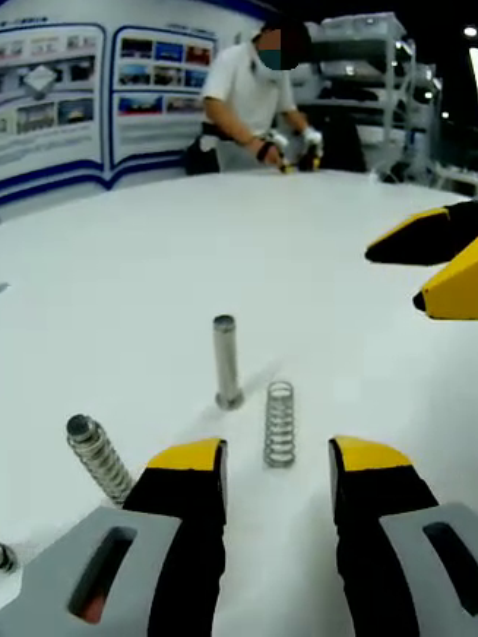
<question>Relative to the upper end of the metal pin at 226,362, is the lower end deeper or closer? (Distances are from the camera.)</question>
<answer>deeper</answer>
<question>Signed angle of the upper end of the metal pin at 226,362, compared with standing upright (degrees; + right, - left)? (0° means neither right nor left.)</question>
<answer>0</answer>
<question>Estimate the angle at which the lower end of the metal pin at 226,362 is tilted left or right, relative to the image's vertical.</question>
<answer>4 deg right</answer>
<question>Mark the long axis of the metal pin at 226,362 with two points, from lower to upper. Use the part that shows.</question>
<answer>230,410 and 223,314</answer>
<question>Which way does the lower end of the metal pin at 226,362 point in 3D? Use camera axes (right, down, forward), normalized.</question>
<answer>x=0.02, y=0.84, z=0.55</answer>
